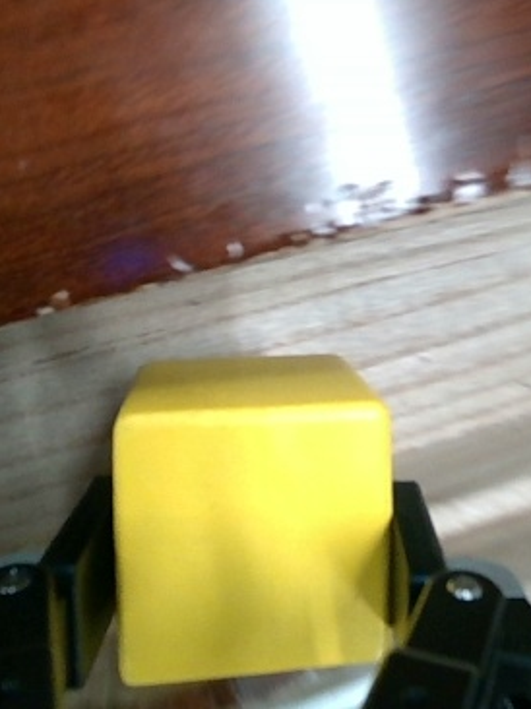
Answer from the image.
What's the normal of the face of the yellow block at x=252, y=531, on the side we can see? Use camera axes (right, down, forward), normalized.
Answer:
[0.07, 0.14, -0.99]
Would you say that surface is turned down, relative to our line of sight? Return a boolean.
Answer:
True
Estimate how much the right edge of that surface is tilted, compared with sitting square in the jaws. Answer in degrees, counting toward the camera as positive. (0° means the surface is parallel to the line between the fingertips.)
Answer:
-7
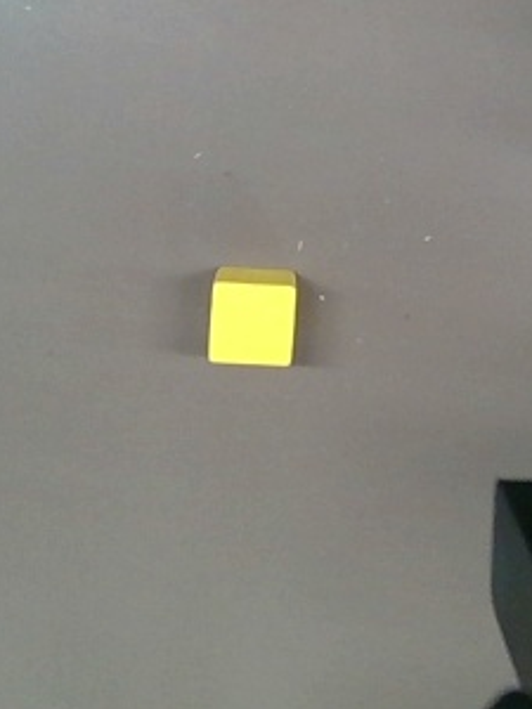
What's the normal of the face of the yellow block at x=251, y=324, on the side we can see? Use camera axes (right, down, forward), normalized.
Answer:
[-0.03, 0.22, -0.97]
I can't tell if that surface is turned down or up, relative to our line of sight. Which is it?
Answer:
Down
